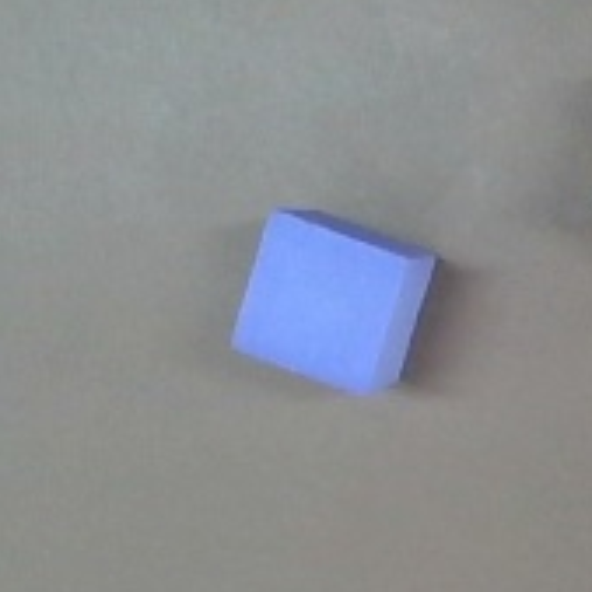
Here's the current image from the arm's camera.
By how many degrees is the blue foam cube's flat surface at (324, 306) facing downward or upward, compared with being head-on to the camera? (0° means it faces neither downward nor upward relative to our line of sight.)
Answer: Downward by 3°
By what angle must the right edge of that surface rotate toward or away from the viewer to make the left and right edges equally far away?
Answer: Turn it away from the viewer by 16°
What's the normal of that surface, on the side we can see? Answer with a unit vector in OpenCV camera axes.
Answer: [-0.30, 0.05, -0.95]
